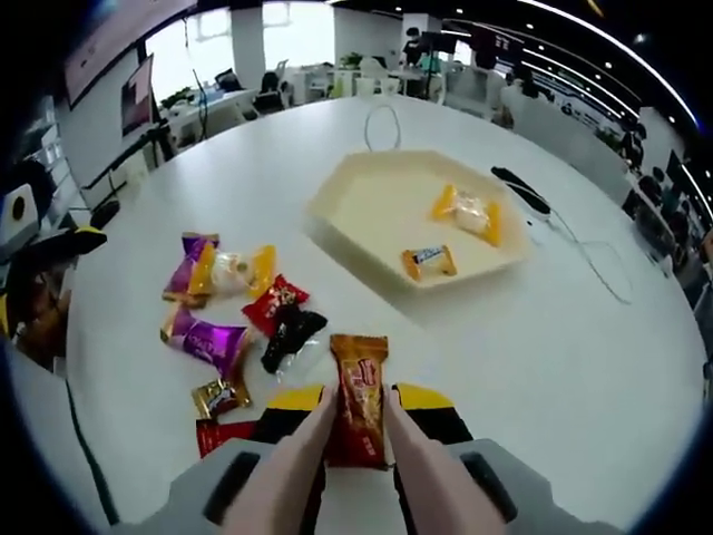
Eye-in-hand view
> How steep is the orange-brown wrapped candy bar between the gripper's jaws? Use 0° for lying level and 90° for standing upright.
2 degrees.
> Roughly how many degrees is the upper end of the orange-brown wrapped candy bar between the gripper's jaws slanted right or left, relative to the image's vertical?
Right by 2 degrees.
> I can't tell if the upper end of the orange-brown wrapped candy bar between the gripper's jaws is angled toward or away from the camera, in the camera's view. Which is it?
Away.
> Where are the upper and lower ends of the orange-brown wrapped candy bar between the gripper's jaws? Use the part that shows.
(361, 334) and (357, 468)
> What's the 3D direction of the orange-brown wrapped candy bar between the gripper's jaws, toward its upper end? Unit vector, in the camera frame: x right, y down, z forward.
x=0.04, y=-0.75, z=0.66
